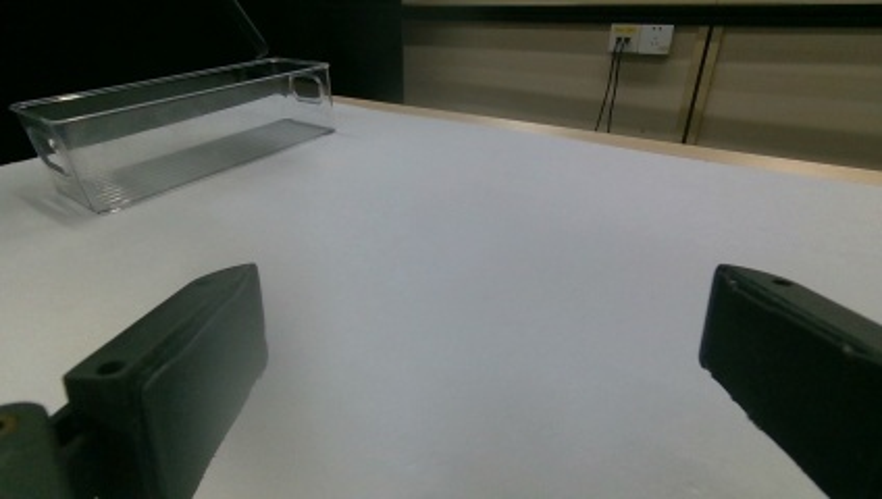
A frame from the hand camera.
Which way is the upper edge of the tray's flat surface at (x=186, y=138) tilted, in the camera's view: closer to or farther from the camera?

closer to the camera

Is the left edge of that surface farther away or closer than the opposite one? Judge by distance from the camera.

closer

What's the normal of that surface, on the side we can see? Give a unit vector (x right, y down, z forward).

[0.81, 0.33, -0.48]

